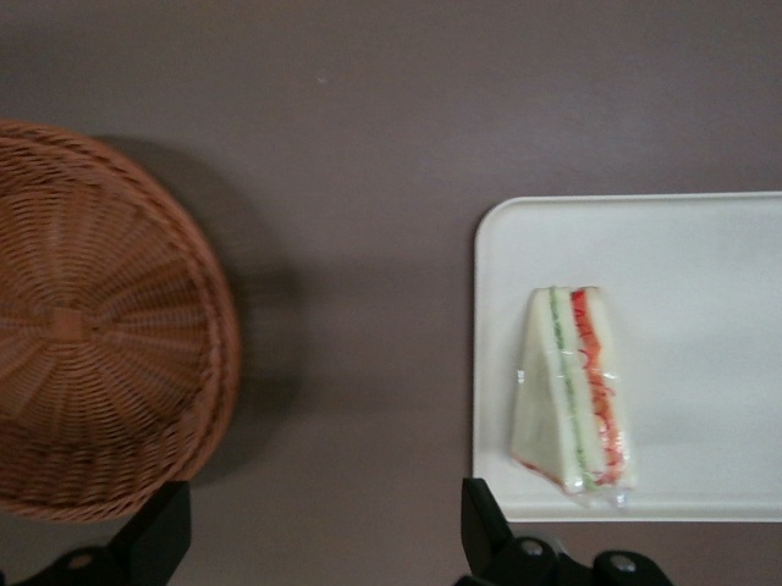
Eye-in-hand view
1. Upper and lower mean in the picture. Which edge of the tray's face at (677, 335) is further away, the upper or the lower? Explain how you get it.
Normal (right, down, forward): [-0.04, 0.18, -0.98]
Result: the lower edge
